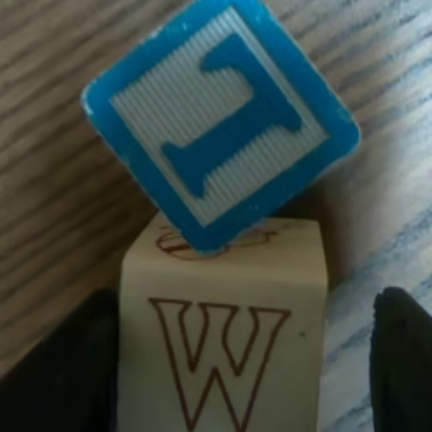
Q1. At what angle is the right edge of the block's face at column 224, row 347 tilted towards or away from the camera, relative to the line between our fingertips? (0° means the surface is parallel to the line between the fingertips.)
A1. 3° towards

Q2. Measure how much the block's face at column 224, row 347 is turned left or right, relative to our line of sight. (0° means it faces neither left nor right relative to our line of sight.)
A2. 5° left

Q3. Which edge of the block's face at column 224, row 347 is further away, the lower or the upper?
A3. Lower

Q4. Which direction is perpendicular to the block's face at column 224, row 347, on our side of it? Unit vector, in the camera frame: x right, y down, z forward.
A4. x=-0.10, y=0.24, z=-0.97

